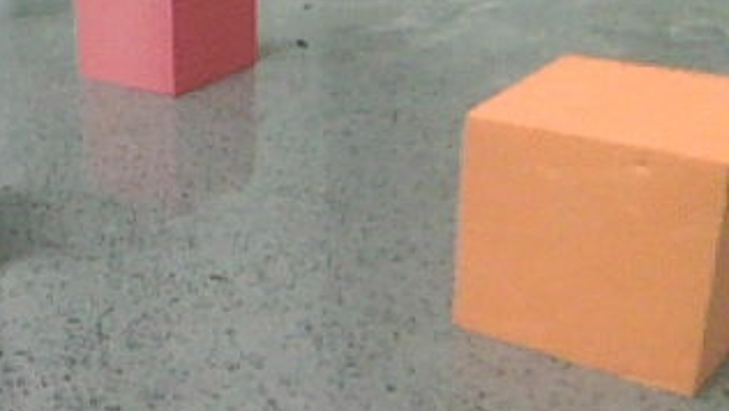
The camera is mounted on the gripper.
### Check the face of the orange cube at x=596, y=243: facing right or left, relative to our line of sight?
left

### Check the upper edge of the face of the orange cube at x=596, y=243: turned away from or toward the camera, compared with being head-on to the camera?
toward

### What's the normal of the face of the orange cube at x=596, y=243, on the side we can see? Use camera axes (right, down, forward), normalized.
[-0.51, 0.35, -0.79]

